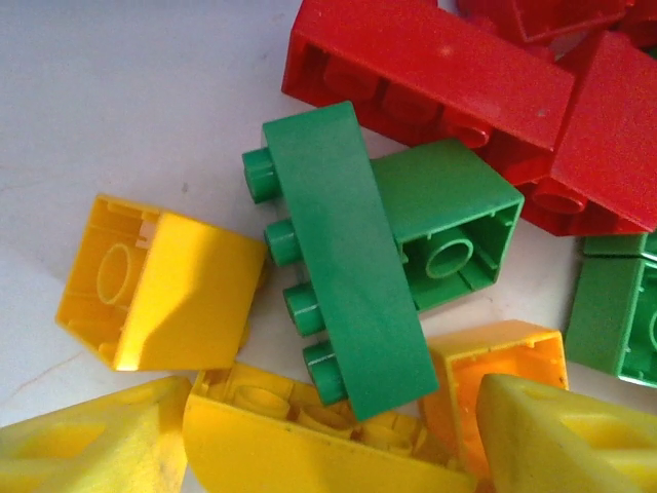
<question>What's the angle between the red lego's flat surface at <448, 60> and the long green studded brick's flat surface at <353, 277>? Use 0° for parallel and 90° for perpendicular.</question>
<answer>1 degree</answer>
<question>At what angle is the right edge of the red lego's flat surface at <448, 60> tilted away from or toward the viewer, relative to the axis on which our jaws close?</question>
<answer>11 degrees away</answer>
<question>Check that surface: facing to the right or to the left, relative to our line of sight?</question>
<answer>Right</answer>
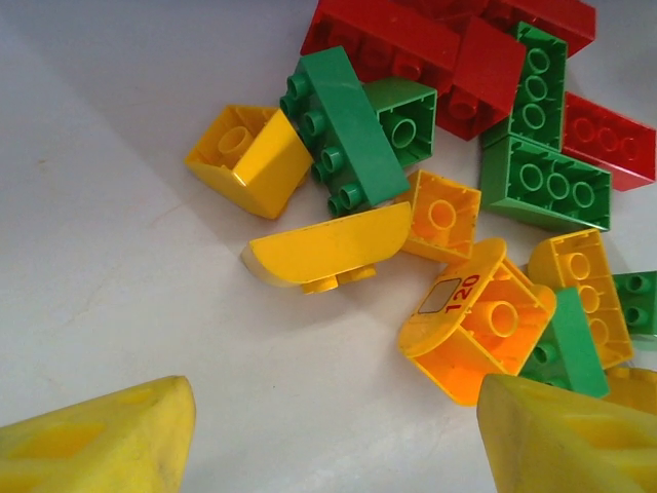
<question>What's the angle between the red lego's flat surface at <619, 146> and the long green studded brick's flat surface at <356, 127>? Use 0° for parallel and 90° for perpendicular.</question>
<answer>6 degrees</answer>
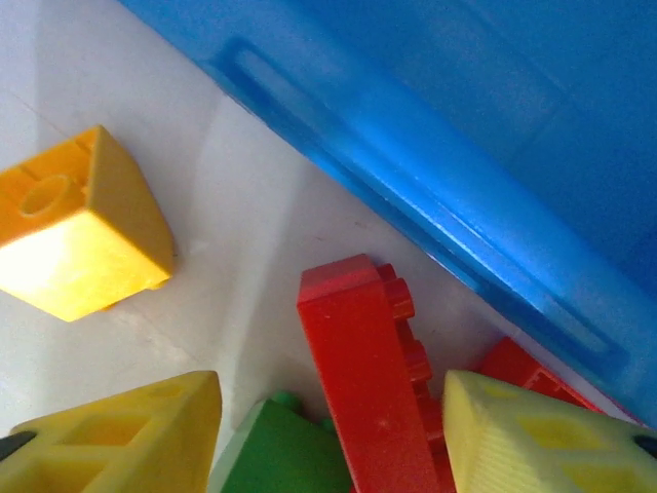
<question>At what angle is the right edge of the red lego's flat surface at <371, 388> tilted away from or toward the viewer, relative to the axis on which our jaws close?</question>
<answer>1 degree away</answer>
